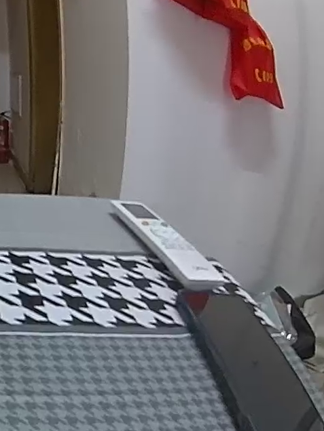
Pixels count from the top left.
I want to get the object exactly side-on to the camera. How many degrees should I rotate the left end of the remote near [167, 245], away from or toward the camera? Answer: Turn it 49 degrees toward the camera.
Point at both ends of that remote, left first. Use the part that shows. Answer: [113, 198] and [217, 295]
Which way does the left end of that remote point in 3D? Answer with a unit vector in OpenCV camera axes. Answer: x=-0.53, y=-0.37, z=0.76
